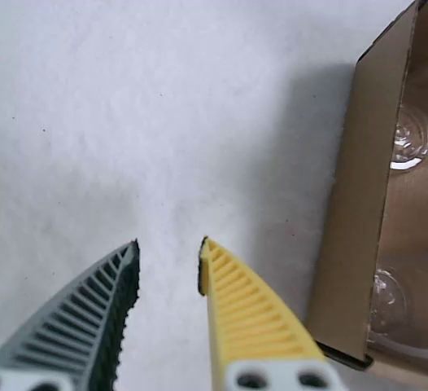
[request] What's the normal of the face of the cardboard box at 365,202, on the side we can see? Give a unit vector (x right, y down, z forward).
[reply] (-0.96, -0.26, -0.09)
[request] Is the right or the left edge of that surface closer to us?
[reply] The right edge.
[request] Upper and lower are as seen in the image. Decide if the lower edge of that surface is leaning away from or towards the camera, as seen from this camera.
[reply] Towards the camera.
